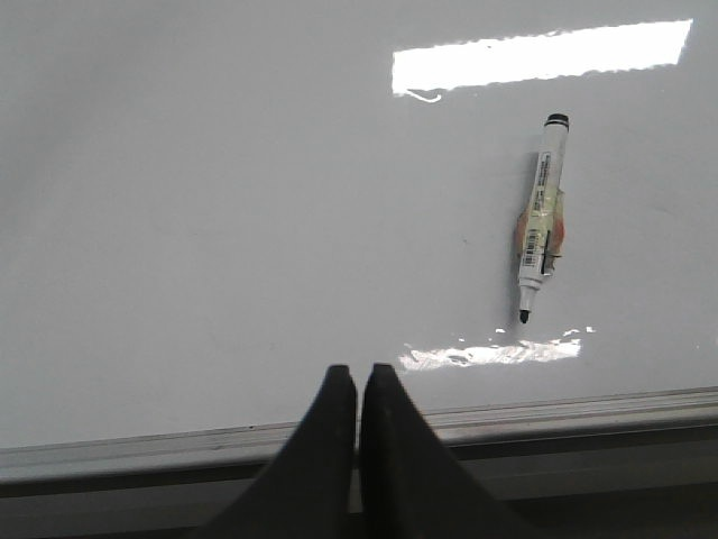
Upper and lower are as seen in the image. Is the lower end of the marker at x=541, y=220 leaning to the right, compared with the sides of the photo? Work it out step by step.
Ends: lower x=525, y=323; upper x=559, y=113
Result: Nope
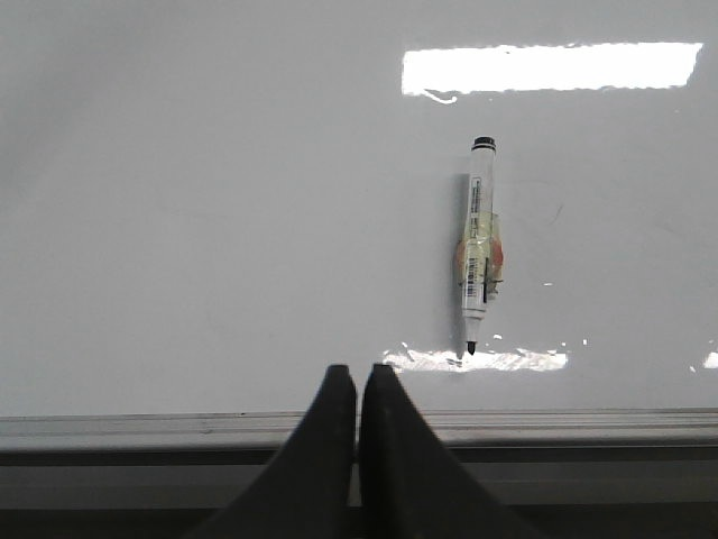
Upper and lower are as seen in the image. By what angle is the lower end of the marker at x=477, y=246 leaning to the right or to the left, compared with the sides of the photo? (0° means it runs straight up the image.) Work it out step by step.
Ends: lower x=471, y=354; upper x=483, y=137
Result: 3 degrees to the left
